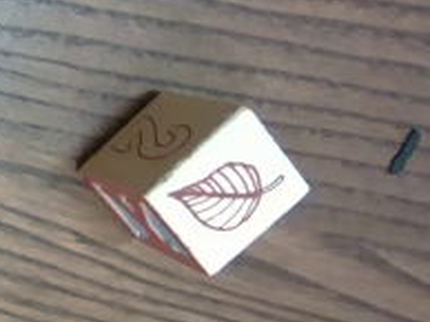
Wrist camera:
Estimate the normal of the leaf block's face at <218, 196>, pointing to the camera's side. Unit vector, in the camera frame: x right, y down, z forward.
[0.60, 0.21, -0.77]

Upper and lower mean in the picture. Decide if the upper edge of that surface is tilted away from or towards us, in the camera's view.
Towards

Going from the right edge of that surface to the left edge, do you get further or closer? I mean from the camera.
Closer

